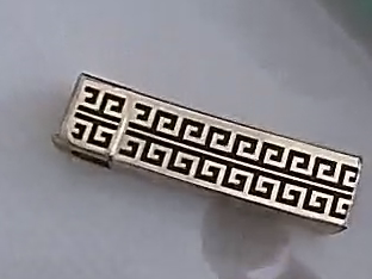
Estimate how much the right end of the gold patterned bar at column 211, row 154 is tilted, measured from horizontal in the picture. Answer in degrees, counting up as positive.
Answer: -17
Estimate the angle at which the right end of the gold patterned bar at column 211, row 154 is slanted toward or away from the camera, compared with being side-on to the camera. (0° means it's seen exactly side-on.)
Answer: 0°.
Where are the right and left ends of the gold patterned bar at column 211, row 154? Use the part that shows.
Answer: column 357, row 196 and column 66, row 106
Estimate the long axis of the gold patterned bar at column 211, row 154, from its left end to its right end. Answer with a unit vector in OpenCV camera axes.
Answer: (0.95, 0.31, -0.04)
